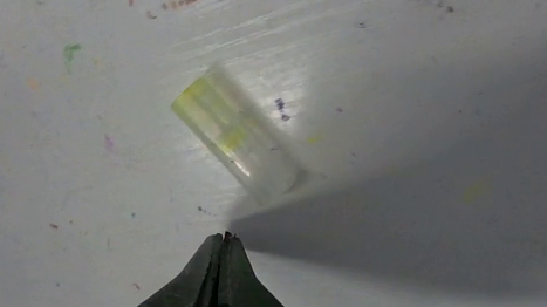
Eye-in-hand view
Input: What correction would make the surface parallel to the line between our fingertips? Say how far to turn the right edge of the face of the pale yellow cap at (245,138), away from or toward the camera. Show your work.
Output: Normal (right, down, forward): [-0.32, 0.43, -0.84]
Line between the fingertips: [1.00, 0.00, 0.06]
Result: Turn it away from the camera by 22°
